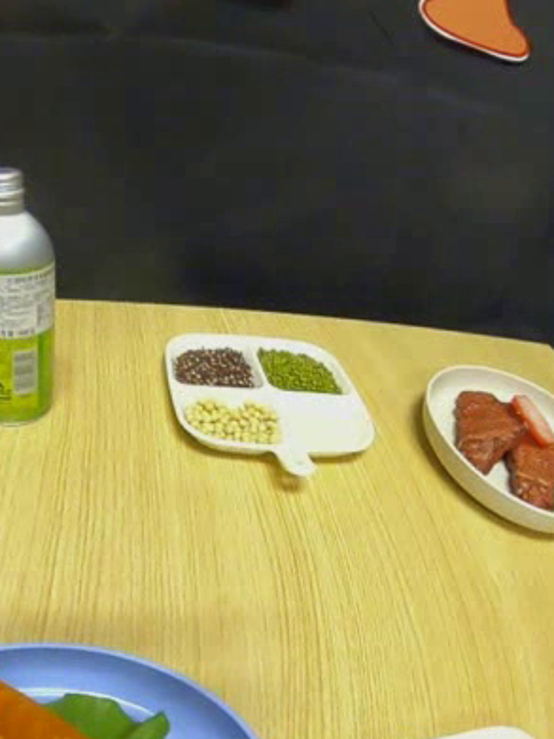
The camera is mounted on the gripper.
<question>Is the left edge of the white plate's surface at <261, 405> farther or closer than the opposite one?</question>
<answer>closer</answer>
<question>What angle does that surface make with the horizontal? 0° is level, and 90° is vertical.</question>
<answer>2°</answer>
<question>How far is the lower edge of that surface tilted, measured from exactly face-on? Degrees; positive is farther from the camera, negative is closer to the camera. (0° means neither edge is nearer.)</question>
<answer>-54</answer>
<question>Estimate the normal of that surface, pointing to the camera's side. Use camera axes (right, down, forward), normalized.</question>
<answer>[0.20, -0.83, -0.52]</answer>
